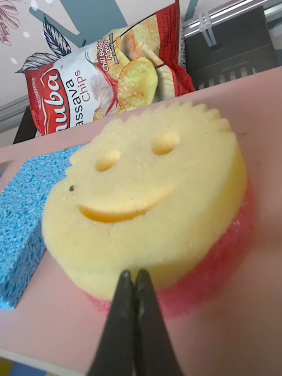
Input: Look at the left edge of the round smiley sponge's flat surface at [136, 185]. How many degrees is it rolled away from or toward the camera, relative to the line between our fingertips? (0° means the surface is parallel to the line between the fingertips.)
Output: away from the camera by 22°
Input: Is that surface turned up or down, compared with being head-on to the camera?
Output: up
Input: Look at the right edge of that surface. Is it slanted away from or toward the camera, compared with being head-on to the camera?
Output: toward the camera
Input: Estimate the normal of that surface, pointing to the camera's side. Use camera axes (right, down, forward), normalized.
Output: x=-0.36, y=-0.67, z=-0.65
